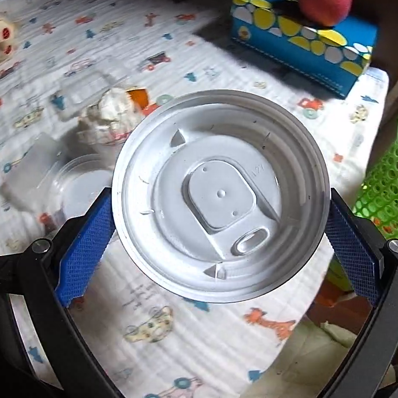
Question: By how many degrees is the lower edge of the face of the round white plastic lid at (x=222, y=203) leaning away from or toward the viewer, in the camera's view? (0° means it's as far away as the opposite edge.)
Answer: 10 degrees toward the viewer

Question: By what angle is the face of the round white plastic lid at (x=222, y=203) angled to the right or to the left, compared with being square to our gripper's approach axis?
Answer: 0 degrees

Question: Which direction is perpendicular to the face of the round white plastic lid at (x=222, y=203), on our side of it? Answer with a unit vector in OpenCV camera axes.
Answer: (-0.06, -0.19, -0.98)

